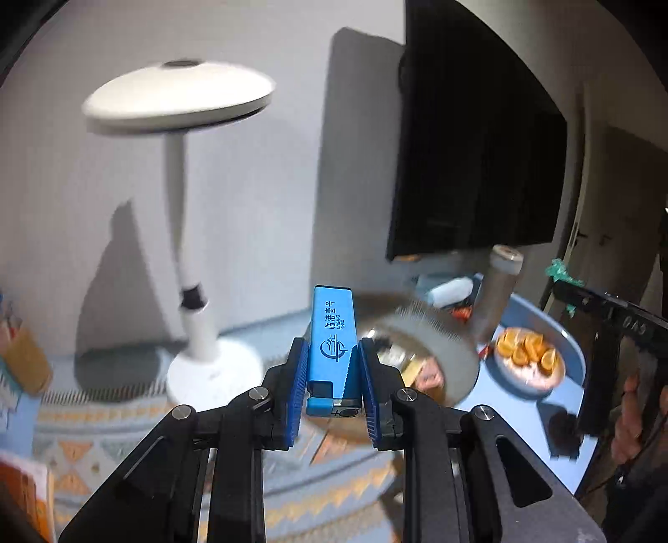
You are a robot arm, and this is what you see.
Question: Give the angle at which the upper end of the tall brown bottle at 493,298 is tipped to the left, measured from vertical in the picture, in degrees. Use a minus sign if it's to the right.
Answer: -21

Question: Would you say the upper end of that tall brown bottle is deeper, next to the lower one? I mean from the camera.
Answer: no

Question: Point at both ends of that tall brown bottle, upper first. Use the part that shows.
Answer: 509,247 and 471,347

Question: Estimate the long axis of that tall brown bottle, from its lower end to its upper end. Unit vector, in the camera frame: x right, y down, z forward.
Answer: [0.07, -0.90, -0.43]

